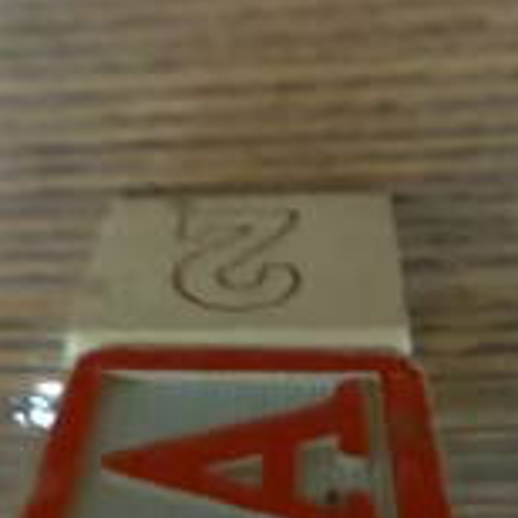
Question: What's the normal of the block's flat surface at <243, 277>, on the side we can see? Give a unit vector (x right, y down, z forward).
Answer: (-0.03, -0.87, -0.50)

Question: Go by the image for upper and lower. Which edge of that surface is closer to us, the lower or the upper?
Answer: Lower.

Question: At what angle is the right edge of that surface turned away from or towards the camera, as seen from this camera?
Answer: Towards by 4 degrees.

